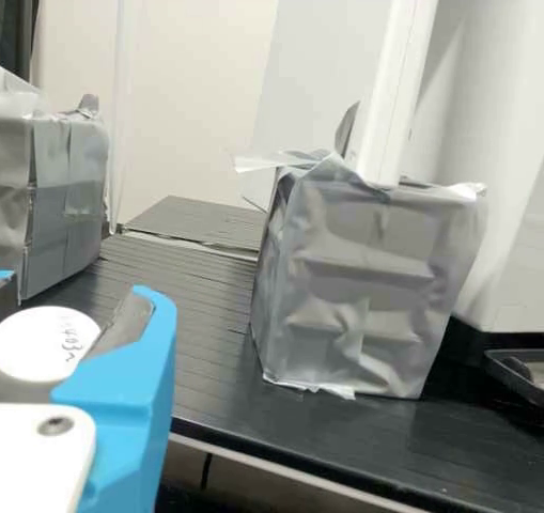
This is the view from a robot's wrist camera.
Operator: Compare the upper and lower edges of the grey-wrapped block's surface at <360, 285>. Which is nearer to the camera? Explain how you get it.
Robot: Normal (right, down, forward): x=0.12, y=0.30, z=-0.95
Result: upper
